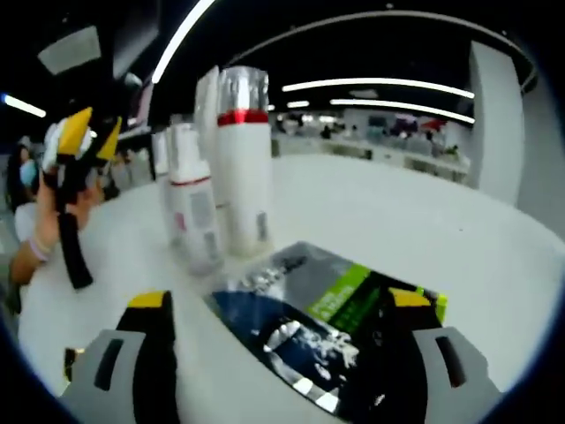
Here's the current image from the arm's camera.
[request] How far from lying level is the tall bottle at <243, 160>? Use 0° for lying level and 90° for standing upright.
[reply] 86°
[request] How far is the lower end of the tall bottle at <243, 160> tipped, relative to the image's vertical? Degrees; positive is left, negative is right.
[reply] -1
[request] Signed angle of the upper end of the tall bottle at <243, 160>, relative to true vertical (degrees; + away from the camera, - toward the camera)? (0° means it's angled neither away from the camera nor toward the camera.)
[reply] 3
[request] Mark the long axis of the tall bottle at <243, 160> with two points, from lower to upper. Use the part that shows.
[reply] <249, 256> and <244, 66>
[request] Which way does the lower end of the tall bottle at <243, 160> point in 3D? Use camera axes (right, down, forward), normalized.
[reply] [-0.01, 0.94, 0.33]
